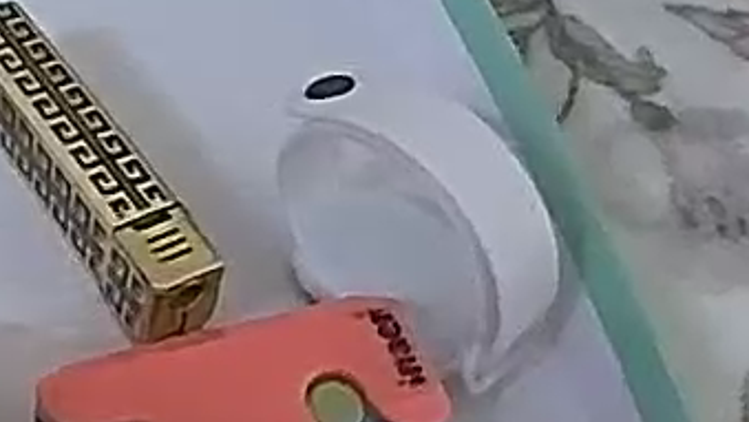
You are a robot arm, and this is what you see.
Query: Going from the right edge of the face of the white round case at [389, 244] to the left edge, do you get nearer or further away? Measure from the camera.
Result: further away
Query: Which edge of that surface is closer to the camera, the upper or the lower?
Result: the upper edge
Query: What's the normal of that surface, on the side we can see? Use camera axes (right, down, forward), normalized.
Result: (-0.61, 0.40, -0.69)
